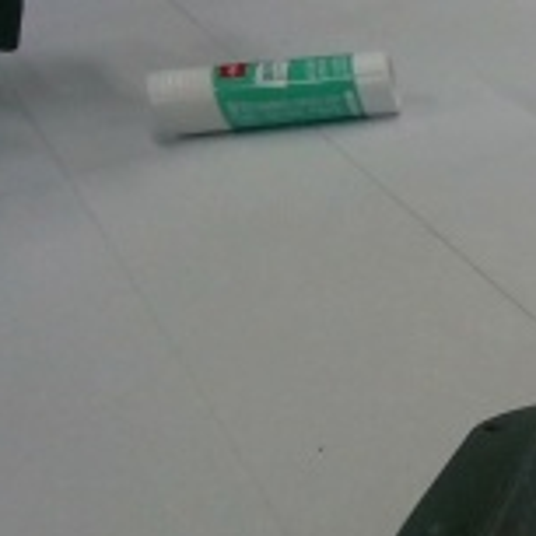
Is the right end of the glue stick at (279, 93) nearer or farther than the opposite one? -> Nearer.
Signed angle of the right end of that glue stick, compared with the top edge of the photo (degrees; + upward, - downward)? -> 6
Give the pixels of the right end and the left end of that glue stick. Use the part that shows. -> (394, 81) and (151, 106)
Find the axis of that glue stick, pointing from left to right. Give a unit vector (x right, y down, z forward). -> (0.94, -0.18, -0.28)
